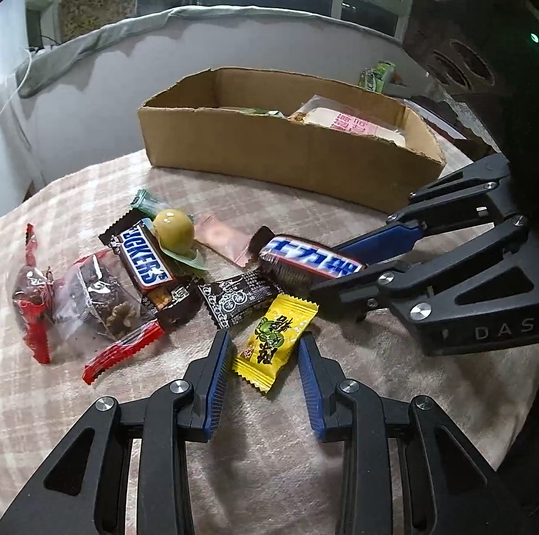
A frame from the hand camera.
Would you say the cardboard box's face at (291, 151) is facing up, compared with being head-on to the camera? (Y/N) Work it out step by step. Normal (right, down, forward): x=-0.25, y=0.84, z=-0.48
Result: N
